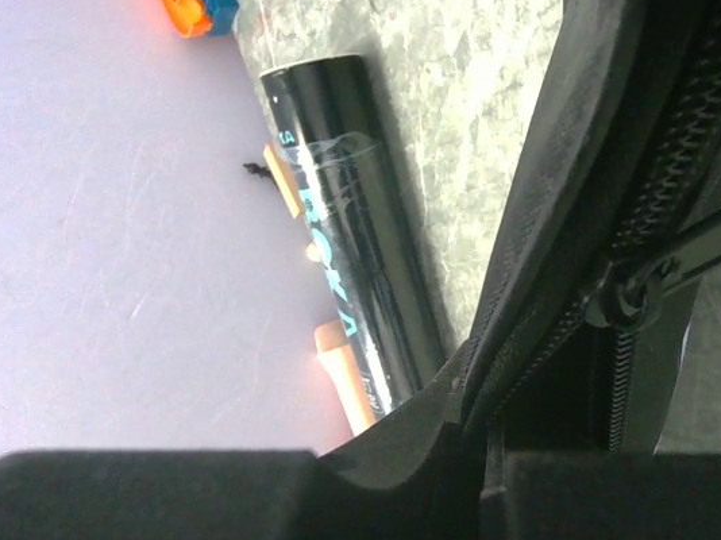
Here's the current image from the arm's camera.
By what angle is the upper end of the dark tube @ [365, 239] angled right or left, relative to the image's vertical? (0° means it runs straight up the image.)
Left by 16 degrees.
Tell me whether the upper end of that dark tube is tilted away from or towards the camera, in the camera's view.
Towards.
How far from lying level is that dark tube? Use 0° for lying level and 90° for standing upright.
0 degrees.
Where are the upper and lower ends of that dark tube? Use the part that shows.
[313, 61] and [414, 405]
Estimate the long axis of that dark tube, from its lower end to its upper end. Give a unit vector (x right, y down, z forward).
[-0.27, -0.93, -0.24]
